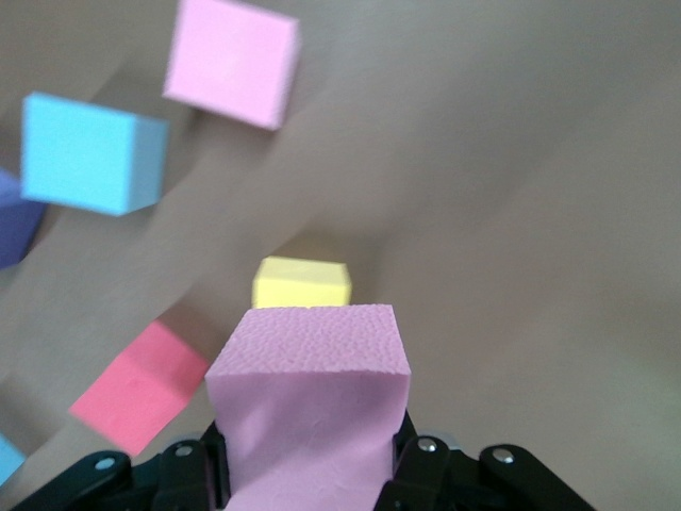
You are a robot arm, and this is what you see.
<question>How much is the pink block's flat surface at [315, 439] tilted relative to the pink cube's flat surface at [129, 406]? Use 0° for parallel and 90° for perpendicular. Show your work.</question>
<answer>Normal (right, down, forward): [-0.01, 0.23, -0.97]
Other normal: [0.07, 0.24, -0.97]
Result: 4 degrees</answer>
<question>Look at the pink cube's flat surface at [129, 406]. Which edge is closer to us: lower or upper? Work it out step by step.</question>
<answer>Normal (right, down, forward): [0.07, 0.24, -0.97]
Result: upper</answer>
